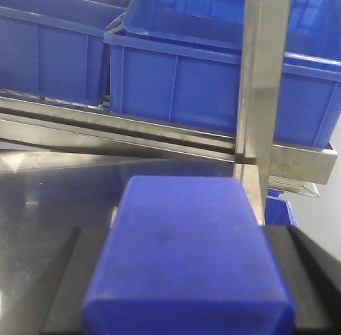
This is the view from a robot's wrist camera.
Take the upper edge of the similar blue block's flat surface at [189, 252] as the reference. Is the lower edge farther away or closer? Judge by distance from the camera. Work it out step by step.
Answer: Normal (right, down, forward): x=-0.04, y=-0.90, z=-0.44
Result: closer
